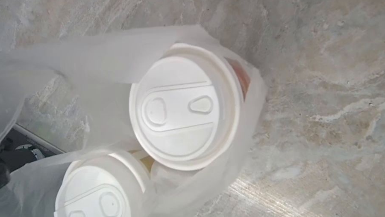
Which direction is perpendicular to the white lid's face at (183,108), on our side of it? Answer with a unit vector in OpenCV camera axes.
(-0.36, 0.14, -0.92)
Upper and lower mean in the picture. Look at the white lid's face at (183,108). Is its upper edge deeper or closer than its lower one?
closer
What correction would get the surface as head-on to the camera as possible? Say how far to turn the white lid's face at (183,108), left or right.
turn it right by 23 degrees
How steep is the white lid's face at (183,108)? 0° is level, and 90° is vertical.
3 degrees
